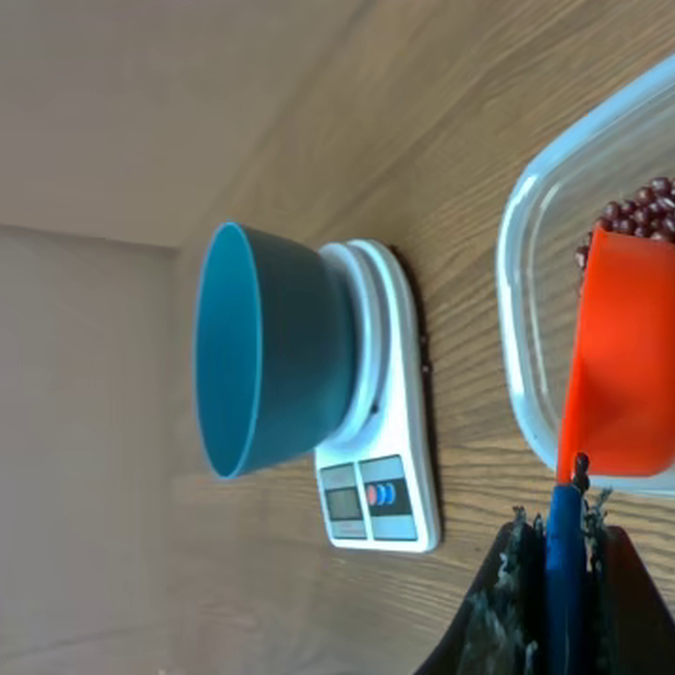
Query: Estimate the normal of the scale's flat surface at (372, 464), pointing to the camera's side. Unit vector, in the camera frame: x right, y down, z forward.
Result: x=-0.91, y=0.06, z=-0.40
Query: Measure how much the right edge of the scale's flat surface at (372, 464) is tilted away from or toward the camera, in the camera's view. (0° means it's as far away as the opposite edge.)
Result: toward by 64°
